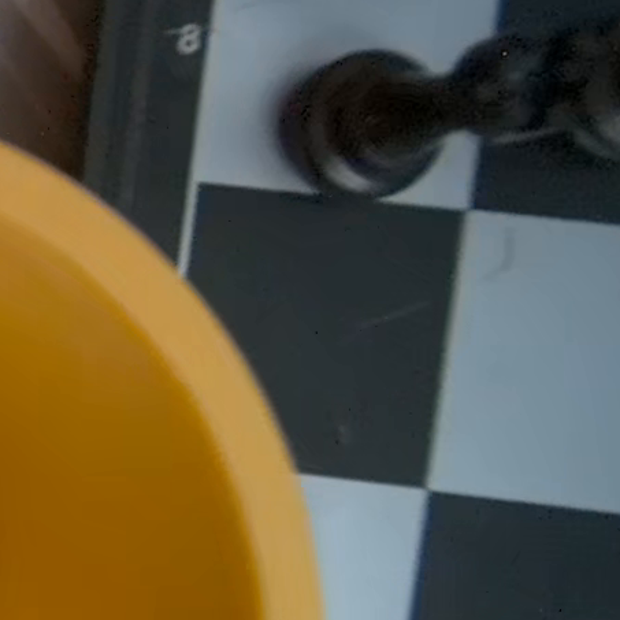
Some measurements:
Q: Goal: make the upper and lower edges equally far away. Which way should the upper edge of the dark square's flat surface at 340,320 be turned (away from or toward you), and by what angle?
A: turn it away from me by 1 degree
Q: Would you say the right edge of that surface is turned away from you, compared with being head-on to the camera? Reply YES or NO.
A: YES
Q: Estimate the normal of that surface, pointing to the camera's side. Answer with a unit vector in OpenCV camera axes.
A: (0.58, 0.00, -0.82)
